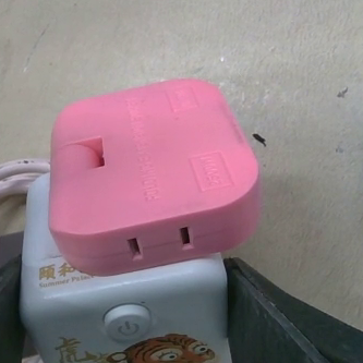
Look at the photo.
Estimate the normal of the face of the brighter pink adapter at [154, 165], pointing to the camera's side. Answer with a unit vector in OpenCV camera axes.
x=-0.13, y=-0.70, z=-0.71

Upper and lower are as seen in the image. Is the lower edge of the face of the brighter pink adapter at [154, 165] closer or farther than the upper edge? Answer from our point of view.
Closer

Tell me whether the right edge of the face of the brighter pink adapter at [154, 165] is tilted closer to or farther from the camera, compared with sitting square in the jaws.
Closer to the camera

